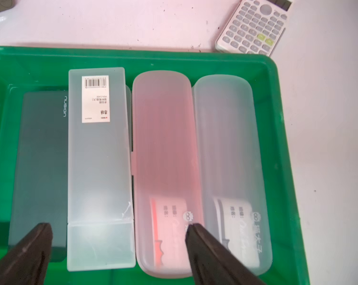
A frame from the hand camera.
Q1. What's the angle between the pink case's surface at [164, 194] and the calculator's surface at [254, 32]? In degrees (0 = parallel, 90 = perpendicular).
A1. 3°

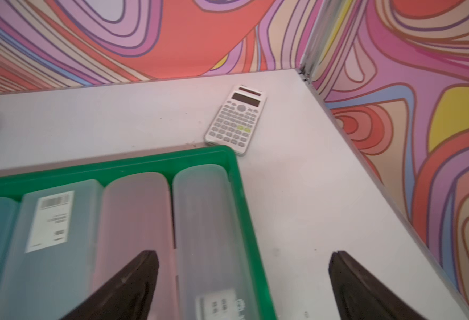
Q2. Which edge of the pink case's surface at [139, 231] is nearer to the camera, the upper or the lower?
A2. lower

